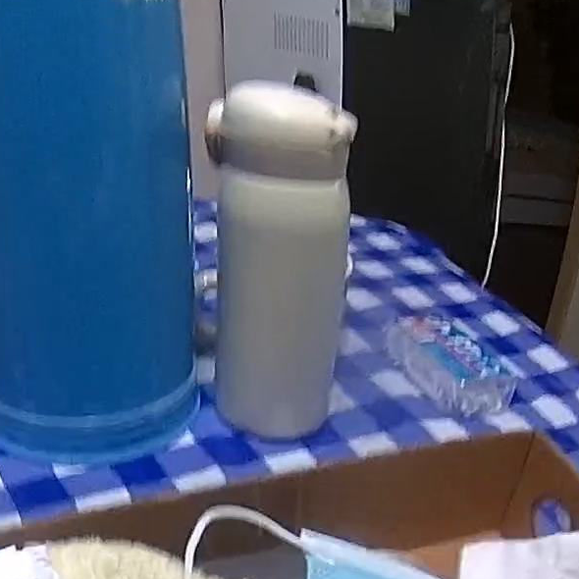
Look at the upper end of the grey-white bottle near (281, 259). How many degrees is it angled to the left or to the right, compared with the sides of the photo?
right by 1 degree
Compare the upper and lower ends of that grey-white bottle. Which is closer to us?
upper
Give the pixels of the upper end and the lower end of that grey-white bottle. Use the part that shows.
(279, 81) and (270, 440)
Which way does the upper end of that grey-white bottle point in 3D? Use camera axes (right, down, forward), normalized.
(0.07, -0.91, -0.40)
